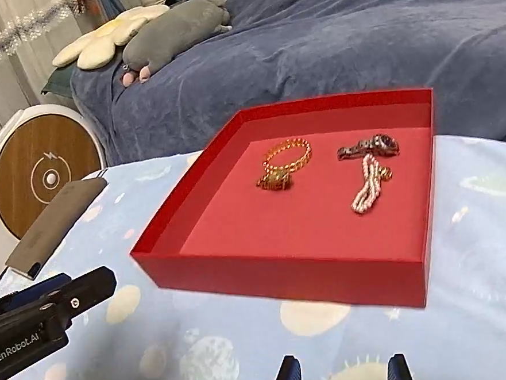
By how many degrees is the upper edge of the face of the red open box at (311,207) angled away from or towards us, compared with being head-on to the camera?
49° away
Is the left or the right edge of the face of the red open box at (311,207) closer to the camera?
Right
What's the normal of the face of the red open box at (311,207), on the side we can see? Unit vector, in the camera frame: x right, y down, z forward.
(-0.38, -0.75, -0.54)
